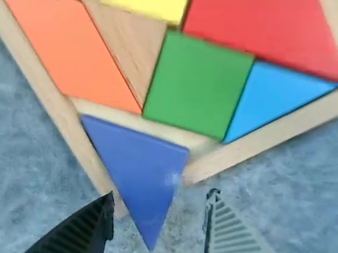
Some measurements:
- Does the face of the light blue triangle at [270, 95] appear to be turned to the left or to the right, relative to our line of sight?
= to the right
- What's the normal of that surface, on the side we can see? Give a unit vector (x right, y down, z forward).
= [0.08, 0.21, -0.98]
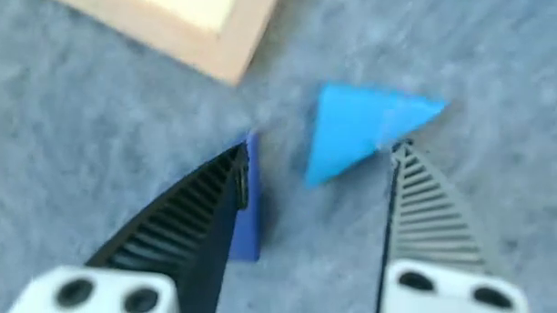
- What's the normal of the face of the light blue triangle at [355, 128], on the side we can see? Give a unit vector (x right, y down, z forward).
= [-0.15, 0.38, -0.91]
